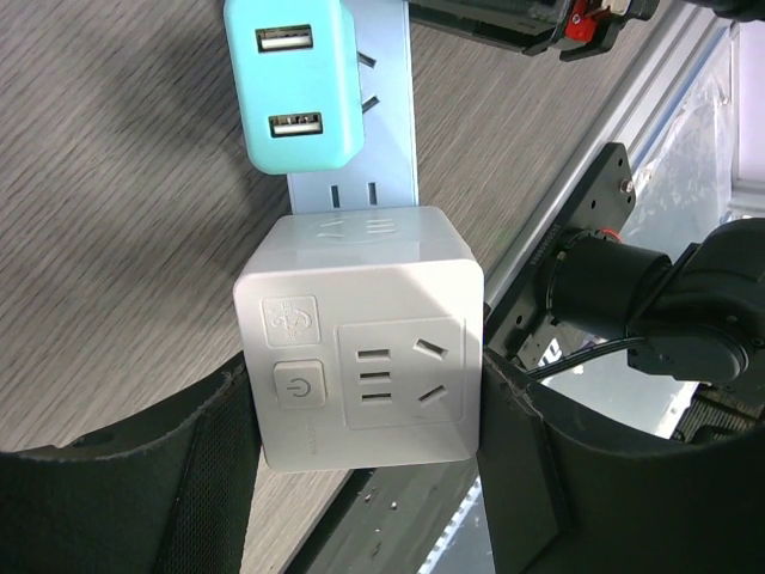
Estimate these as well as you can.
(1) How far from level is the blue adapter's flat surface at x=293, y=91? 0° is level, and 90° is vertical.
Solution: 37 degrees
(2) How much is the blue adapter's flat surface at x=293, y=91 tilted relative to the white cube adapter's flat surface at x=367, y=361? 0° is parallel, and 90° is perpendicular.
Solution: 6 degrees
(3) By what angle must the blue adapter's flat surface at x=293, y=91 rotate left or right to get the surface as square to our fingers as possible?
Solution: turn it 2 degrees left
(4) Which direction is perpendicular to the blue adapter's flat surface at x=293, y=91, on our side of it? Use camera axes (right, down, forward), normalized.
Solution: [0.04, 0.42, -0.91]
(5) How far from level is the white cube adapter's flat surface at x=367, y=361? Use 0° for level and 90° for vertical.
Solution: 37 degrees
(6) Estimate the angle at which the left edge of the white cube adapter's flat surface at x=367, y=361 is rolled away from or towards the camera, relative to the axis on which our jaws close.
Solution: 2 degrees towards
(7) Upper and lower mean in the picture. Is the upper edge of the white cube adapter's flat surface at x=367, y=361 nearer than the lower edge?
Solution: yes
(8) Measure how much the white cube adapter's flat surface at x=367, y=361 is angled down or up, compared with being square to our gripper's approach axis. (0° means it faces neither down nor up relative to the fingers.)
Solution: 31 degrees up
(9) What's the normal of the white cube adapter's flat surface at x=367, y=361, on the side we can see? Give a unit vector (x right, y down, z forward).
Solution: [0.05, 0.32, -0.95]
